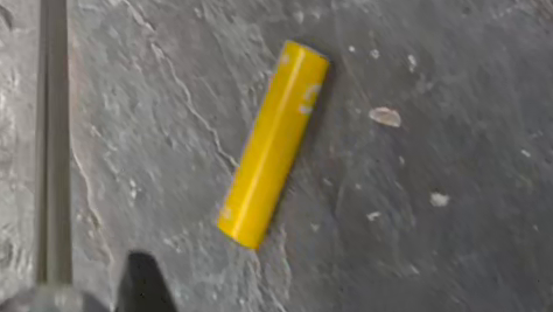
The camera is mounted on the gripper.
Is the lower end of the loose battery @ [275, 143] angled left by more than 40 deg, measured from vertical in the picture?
nope
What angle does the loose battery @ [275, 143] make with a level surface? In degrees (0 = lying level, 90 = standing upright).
0 deg
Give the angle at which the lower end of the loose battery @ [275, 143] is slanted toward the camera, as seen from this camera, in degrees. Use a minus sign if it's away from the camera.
-8
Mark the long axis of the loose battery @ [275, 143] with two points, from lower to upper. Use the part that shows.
[236, 243] and [312, 47]
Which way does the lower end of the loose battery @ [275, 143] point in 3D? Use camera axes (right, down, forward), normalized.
x=-0.41, y=0.90, z=0.15
